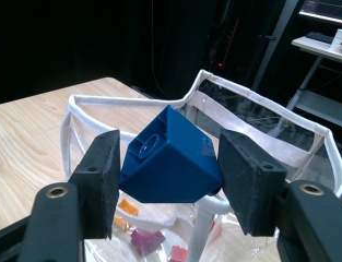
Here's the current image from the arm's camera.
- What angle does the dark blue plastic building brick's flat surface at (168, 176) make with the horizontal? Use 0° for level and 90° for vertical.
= 83 degrees
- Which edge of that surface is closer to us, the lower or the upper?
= Upper
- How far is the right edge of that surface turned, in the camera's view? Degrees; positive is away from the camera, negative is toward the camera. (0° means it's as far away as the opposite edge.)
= 1
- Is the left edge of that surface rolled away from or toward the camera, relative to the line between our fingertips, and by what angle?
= Away by 3 degrees
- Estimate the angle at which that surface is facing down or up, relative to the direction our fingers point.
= Down by 11 degrees
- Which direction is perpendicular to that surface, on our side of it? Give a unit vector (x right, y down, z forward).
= x=0.03, y=0.49, z=-0.87
